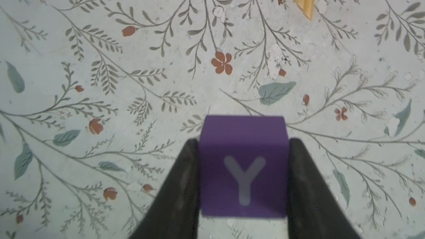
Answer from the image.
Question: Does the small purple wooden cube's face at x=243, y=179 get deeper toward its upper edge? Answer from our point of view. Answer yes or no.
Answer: no

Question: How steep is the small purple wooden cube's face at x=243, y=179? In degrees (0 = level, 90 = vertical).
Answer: 7°

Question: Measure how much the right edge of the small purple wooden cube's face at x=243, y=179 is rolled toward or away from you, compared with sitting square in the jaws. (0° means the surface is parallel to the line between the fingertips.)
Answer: toward by 2°

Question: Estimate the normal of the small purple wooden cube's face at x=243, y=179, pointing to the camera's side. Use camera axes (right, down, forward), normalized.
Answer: [-0.14, 0.54, -0.83]

